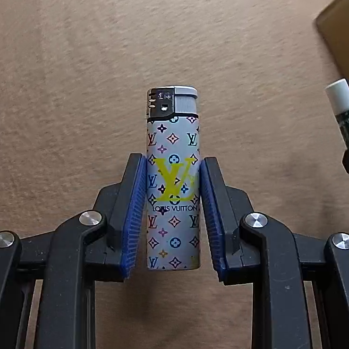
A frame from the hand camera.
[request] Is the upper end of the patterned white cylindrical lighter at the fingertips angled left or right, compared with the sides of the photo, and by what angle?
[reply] 1 deg left
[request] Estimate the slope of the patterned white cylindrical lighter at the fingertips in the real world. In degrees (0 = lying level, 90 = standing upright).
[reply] 3 deg
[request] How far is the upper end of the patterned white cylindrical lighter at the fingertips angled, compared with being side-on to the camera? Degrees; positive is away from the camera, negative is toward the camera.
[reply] 5
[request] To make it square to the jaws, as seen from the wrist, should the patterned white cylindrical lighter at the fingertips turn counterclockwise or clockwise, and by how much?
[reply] turn it 1 deg clockwise
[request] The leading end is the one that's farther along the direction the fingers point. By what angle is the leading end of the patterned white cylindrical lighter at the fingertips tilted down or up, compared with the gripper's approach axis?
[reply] 52 deg up
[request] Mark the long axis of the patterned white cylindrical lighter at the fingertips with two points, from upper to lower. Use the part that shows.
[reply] 172,86 and 173,270
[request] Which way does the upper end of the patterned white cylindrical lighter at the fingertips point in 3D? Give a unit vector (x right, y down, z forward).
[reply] [-0.01, -1.00, 0.09]
